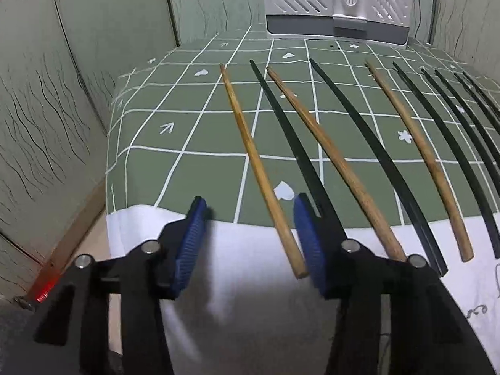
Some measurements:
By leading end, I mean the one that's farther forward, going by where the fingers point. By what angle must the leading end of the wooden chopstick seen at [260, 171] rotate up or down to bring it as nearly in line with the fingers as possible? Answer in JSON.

{"turn": "down", "degrees": 27}

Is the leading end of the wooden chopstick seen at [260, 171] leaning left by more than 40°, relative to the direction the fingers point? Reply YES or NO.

NO

